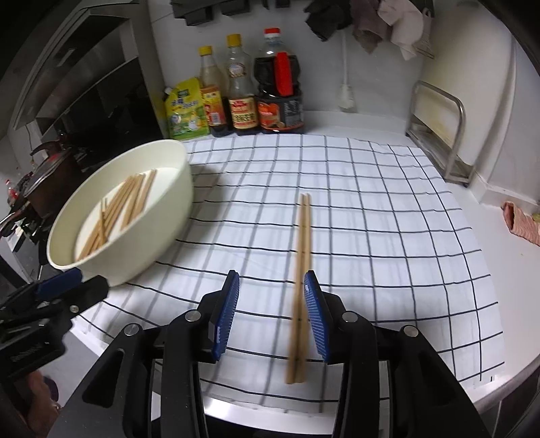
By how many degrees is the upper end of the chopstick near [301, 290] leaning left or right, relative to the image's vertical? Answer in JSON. {"direction": "right", "degrees": 3}
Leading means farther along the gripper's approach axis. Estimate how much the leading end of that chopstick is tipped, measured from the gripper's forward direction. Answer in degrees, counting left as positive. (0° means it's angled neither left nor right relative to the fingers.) -8
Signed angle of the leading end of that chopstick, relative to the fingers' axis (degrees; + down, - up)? -34
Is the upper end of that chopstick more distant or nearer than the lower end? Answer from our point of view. More distant.
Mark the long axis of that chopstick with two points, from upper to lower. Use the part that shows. [303, 194] and [294, 384]
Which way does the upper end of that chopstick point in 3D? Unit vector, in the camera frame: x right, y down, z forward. [0.12, -0.71, 0.69]
